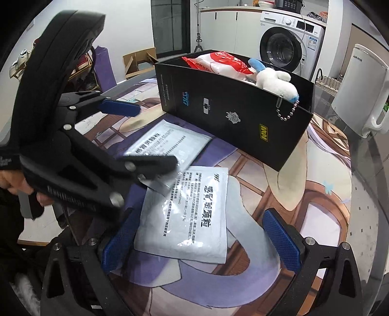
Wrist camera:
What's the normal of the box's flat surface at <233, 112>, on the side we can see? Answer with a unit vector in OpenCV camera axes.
[-0.64, 0.61, -0.47]
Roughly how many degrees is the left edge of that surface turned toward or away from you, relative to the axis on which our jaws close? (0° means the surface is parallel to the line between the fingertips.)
38° away
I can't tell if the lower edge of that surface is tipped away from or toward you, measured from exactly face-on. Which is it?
away
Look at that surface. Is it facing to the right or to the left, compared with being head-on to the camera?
left
